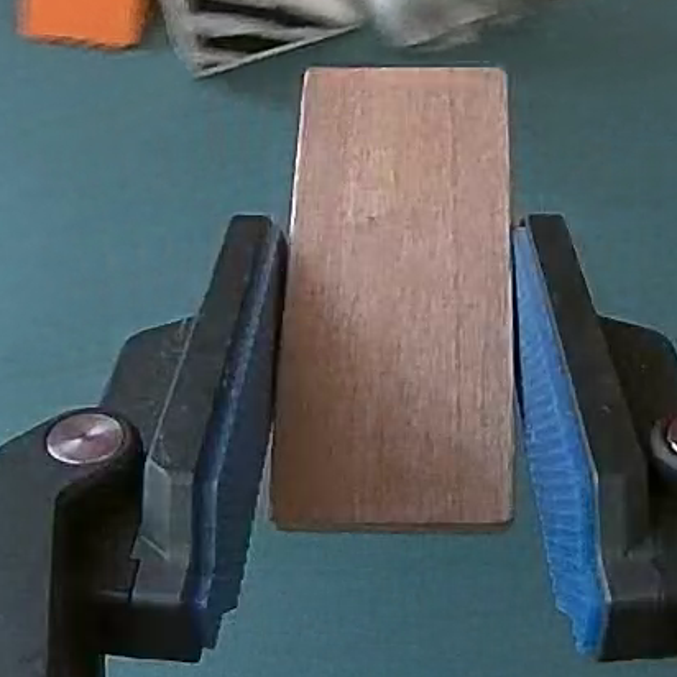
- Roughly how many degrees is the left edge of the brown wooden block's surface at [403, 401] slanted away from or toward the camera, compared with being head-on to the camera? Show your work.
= Normal (right, down, forward): [-0.08, -0.18, -0.98]
Result: 1 deg away from the camera.
